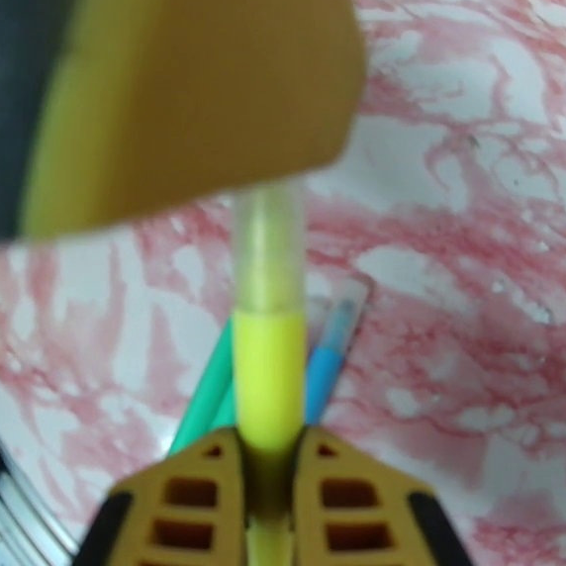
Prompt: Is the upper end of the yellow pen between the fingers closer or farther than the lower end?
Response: Closer.

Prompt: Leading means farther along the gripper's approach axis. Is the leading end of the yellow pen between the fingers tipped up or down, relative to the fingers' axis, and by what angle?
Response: 64 degrees up.

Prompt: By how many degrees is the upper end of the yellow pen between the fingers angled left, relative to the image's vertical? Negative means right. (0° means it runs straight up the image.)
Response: 0

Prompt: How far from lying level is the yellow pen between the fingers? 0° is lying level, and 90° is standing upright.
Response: 20 degrees.

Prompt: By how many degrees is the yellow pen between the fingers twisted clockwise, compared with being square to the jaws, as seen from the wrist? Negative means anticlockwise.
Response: 1

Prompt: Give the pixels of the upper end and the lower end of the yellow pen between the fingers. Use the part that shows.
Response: (269,180) and (270,565)

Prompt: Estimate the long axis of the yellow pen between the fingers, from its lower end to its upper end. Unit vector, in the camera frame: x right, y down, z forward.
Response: (0.00, -1.00, -0.10)

